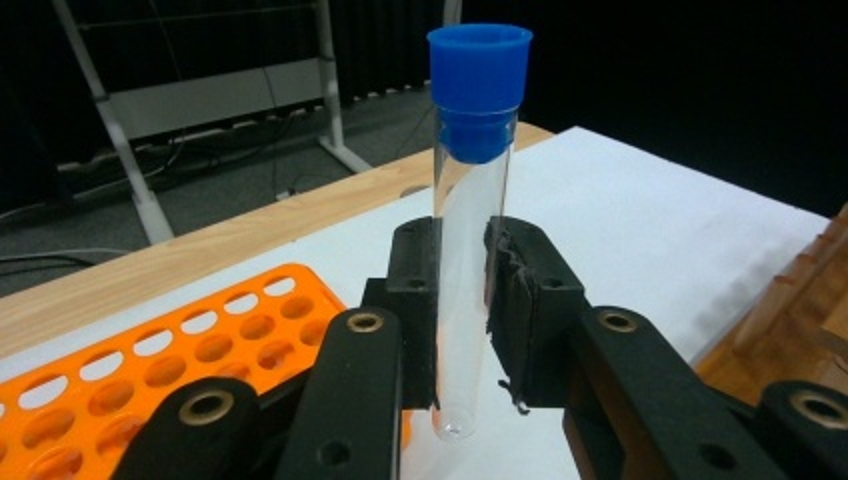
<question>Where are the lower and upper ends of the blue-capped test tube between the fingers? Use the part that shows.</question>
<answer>x=452, y=441 and x=481, y=25</answer>
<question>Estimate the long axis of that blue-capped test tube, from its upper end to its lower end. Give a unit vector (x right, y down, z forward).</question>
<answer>[0.00, 0.83, 0.56]</answer>
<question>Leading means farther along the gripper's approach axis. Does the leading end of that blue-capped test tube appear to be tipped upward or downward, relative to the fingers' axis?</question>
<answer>Downward</answer>
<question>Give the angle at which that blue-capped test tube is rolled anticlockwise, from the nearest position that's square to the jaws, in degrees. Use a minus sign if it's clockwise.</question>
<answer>0</answer>
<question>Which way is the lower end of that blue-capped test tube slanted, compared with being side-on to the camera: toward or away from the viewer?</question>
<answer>Away from the viewer</answer>
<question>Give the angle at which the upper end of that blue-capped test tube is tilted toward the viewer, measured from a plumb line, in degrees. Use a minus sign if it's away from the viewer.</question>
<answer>-3</answer>
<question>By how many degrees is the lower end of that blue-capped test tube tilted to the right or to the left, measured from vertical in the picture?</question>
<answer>To the left by 4°</answer>
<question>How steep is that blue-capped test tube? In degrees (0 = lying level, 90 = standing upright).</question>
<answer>87°</answer>
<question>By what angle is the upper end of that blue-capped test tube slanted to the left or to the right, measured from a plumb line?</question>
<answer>To the left by 1°</answer>
